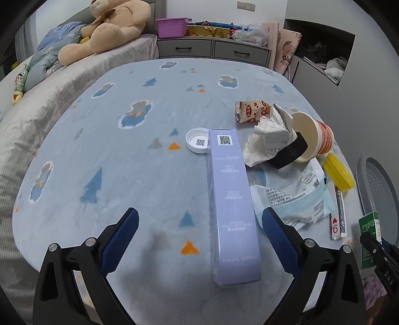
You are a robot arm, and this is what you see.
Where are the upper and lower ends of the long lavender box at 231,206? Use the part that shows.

219,127 and 238,284

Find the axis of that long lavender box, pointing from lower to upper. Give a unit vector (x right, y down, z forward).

x=-0.02, y=-0.79, z=0.61

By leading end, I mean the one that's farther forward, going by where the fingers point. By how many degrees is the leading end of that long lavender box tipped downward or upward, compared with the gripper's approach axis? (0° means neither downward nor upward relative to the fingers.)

Upward by 40°

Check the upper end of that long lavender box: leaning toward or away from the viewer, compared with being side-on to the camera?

Away from the viewer

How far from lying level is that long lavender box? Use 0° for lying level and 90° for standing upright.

1°

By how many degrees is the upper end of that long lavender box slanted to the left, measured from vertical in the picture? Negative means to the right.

7

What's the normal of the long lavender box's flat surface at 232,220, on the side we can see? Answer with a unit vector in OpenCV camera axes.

x=0.00, y=-0.61, z=-0.79

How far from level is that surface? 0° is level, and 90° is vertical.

2°

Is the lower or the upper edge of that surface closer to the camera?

The lower edge

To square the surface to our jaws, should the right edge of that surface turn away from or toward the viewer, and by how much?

Turn it away from the viewer by 1°

